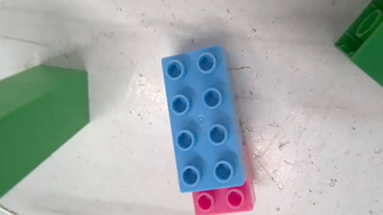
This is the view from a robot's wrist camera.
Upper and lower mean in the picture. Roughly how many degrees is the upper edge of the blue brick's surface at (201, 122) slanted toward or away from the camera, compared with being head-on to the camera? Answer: toward by 2 degrees
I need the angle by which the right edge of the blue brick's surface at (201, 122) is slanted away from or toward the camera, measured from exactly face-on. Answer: toward by 13 degrees
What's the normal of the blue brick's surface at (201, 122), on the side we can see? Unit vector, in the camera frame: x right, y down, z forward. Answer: x=-0.26, y=-0.01, z=-0.97
